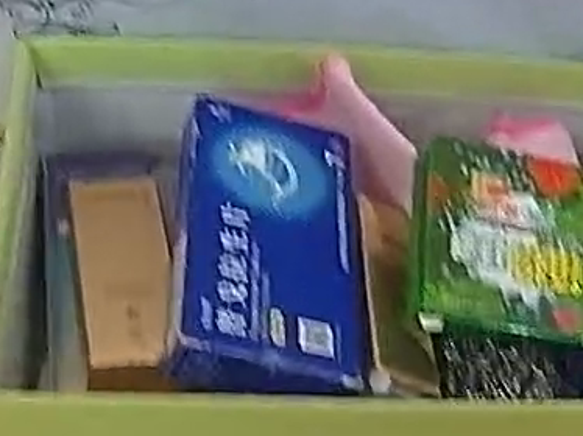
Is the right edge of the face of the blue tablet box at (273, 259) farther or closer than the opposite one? Farther.
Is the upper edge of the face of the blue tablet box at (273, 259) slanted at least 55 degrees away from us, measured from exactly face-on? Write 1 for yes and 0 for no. 0
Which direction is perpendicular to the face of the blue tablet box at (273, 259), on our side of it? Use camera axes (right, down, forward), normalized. x=0.30, y=-0.64, z=-0.71
